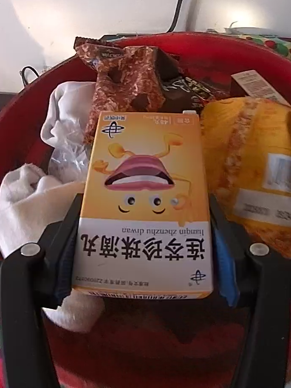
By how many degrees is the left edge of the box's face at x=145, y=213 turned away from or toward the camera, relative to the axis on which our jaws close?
2 deg away
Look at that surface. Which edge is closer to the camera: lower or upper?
lower
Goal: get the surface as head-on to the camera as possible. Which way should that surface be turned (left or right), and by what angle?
turn it 1 deg right
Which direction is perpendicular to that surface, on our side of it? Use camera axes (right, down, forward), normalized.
x=-0.02, y=-0.45, z=-0.89
